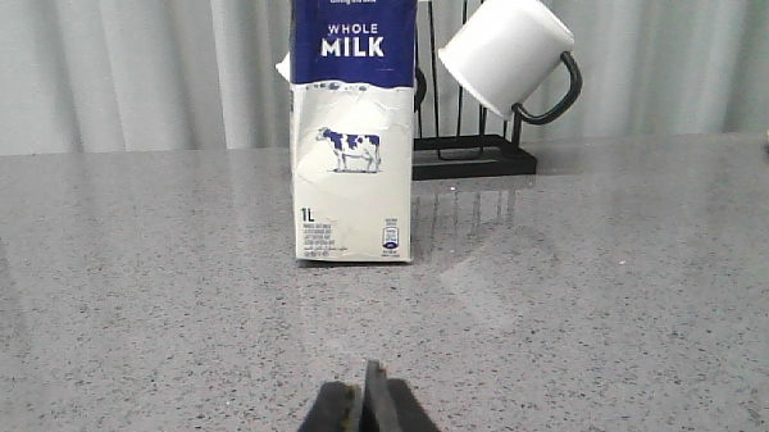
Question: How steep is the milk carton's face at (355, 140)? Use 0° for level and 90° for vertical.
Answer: 88°

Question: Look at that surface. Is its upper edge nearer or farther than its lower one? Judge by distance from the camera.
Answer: nearer

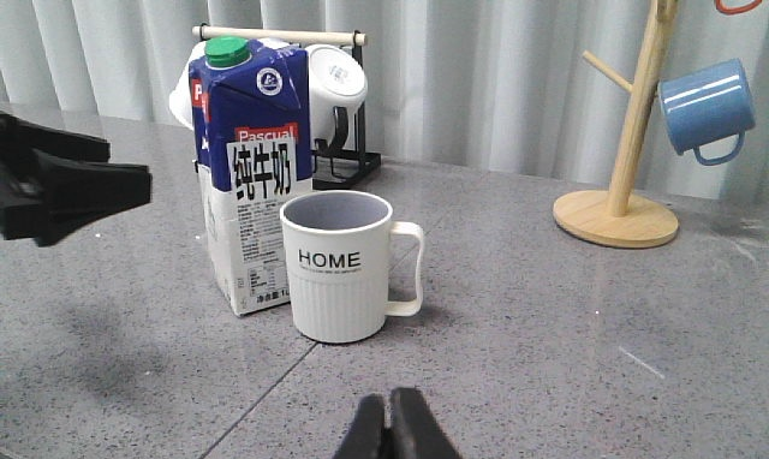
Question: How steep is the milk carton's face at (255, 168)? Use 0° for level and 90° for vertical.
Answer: 88°

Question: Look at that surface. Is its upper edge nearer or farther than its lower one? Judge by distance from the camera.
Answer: nearer

